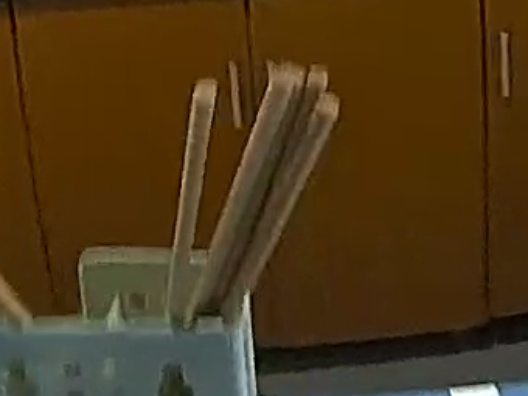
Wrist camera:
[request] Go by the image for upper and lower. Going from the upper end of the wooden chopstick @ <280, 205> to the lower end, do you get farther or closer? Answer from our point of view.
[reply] Farther
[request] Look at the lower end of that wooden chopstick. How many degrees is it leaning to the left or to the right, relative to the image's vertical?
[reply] To the left by 26 degrees
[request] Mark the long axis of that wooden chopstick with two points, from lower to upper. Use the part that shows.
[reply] <225, 316> and <333, 94>
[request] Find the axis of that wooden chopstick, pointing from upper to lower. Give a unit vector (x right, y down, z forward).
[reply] [-0.31, 0.67, 0.68]
